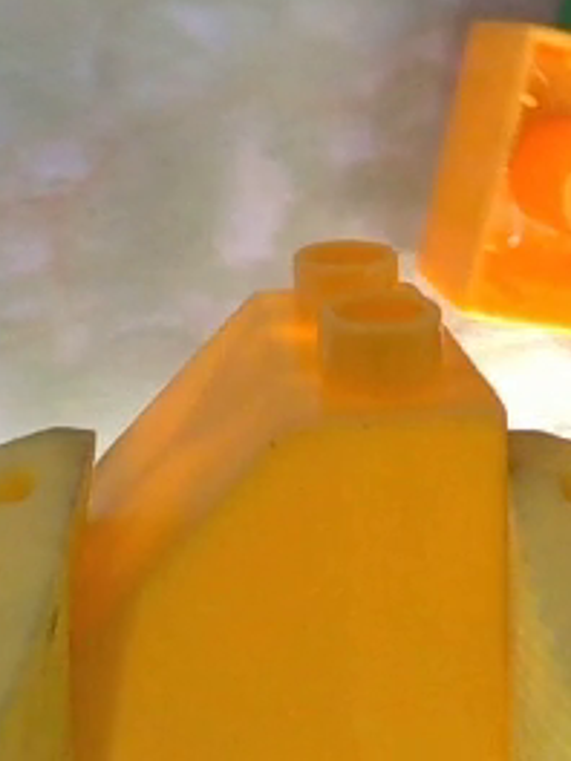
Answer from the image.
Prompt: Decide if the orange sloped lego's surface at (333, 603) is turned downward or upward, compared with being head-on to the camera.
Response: down

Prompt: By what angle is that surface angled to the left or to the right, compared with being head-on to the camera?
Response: 6 deg right

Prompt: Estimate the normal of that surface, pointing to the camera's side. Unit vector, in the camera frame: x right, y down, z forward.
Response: x=0.06, y=0.28, z=-0.96

